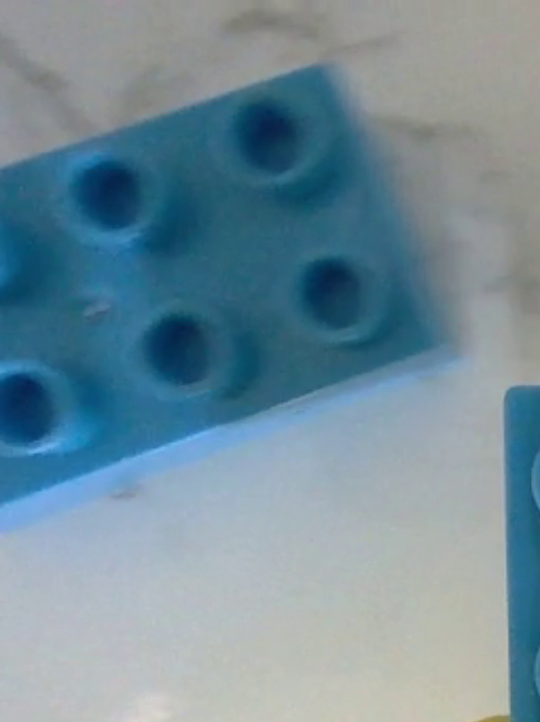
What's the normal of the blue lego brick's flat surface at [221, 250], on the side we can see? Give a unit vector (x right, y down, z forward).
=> (-0.32, -0.08, -0.94)
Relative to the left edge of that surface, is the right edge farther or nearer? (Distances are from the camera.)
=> Nearer.
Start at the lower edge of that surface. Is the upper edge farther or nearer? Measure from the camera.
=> Farther.
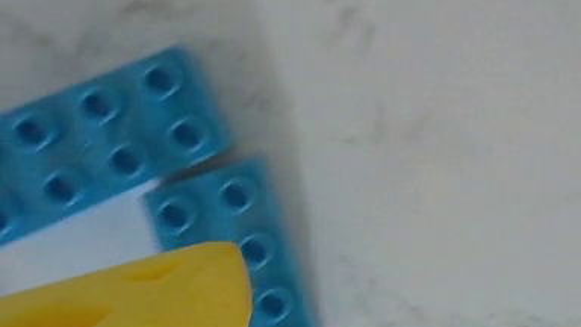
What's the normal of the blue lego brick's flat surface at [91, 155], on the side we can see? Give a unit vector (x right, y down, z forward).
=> (-0.03, 0.10, -0.99)
